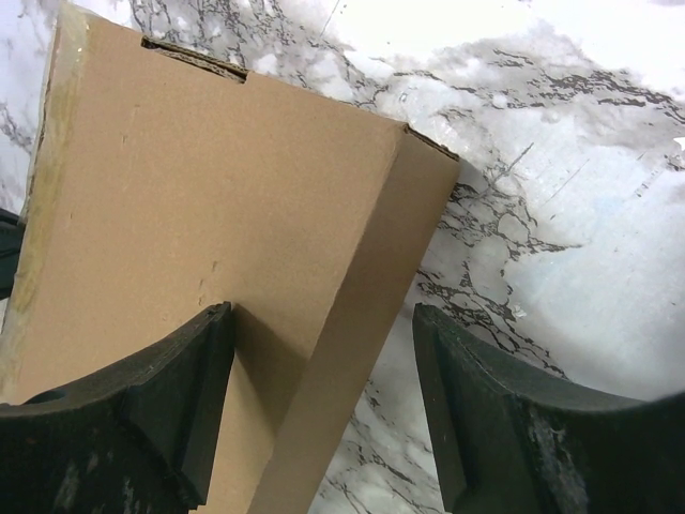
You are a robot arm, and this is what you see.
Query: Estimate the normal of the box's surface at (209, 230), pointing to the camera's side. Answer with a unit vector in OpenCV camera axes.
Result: x=-0.48, y=0.07, z=-0.88
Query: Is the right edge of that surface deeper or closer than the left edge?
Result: Closer.
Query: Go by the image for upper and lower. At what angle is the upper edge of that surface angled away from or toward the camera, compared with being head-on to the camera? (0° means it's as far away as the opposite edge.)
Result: Toward by 2°.
